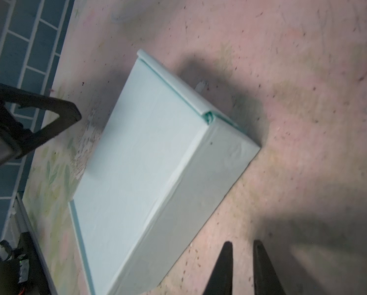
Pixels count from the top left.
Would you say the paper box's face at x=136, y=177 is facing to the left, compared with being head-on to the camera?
Yes.
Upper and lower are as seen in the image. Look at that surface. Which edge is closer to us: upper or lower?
The lower edge.
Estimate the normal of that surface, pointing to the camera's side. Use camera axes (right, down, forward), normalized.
[-0.75, -0.18, -0.64]
